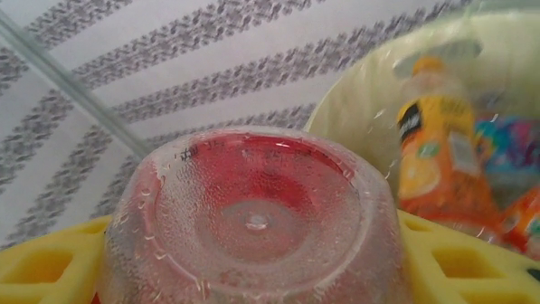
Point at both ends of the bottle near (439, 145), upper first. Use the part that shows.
(427, 56) and (453, 242)

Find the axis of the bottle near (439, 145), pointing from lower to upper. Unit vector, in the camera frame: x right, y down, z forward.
(0.25, -0.74, 0.63)

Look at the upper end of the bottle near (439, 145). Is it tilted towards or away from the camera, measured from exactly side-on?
Away.

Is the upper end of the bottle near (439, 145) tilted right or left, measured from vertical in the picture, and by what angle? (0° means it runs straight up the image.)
8 degrees left.

